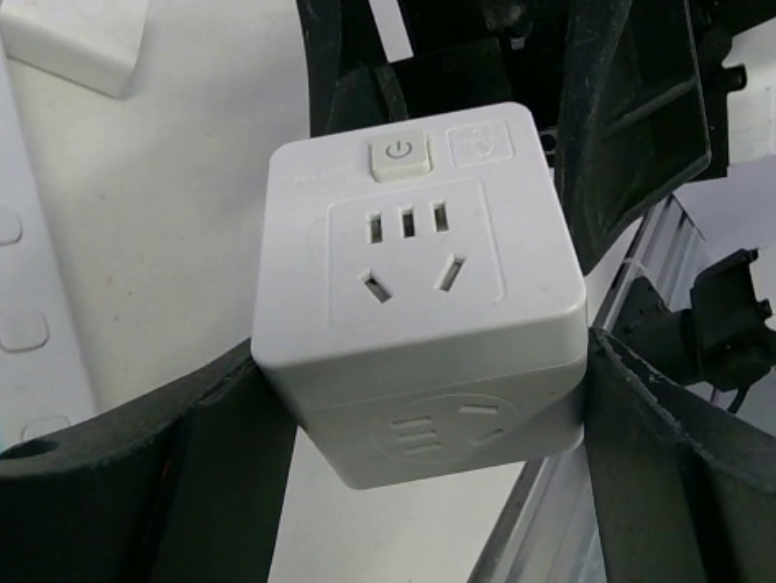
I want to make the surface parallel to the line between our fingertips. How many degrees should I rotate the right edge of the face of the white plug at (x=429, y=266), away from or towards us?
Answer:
turn it away from us by 7 degrees
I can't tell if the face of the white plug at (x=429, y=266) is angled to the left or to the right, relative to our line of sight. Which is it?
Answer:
left
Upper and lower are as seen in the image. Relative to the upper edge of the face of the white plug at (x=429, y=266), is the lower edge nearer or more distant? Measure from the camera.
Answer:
nearer
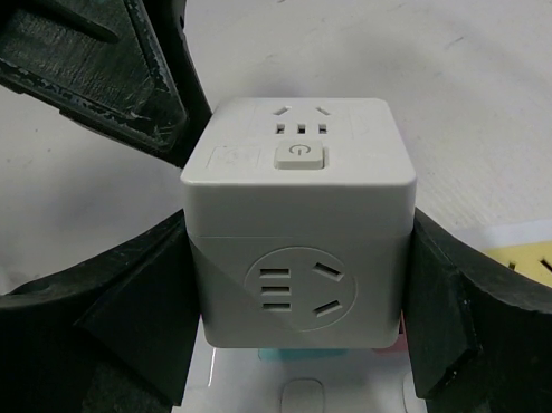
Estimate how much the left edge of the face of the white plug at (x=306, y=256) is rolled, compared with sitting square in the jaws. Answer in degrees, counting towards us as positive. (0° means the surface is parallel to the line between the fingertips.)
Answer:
0
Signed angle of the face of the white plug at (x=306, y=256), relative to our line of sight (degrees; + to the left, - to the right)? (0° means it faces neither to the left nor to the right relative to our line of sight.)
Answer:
2
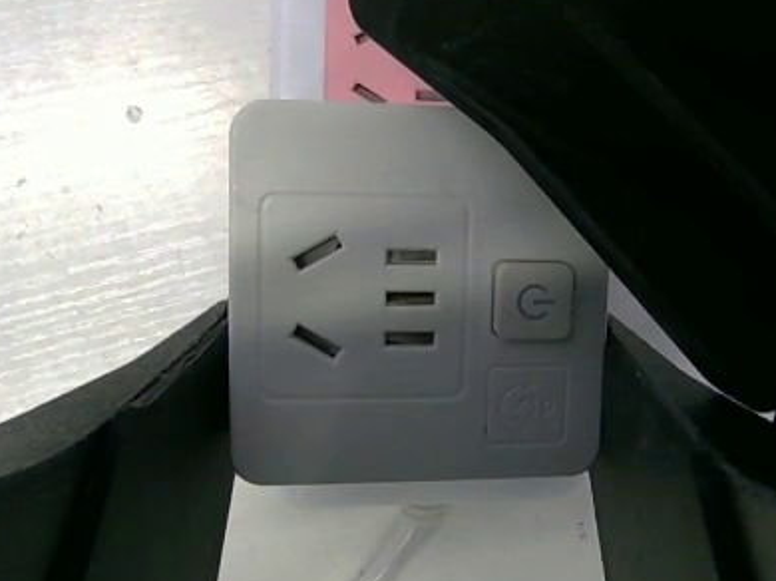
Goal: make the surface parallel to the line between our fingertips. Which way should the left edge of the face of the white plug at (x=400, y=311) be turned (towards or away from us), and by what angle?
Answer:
turn it away from us by 9 degrees
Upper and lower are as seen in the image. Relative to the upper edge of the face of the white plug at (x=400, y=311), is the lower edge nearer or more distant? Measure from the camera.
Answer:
more distant
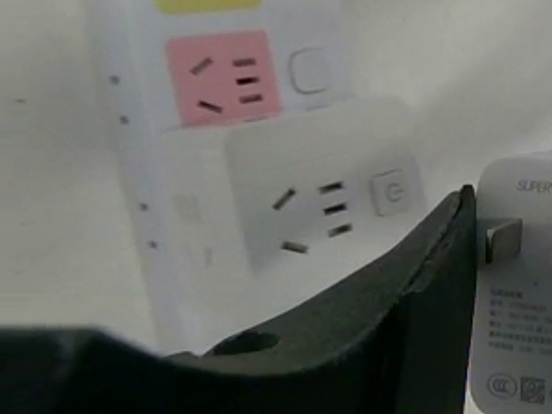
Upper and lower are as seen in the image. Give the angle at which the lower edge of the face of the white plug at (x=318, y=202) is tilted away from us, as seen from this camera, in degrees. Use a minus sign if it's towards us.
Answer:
3
